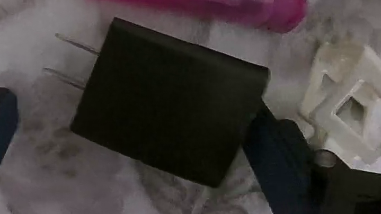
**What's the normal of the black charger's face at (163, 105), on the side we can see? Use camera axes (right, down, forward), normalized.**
(0.14, 0.25, -0.96)

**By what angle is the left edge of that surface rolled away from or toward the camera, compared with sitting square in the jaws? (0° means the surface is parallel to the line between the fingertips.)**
Away from the camera by 5°

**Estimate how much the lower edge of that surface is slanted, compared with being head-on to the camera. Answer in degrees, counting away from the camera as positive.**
14

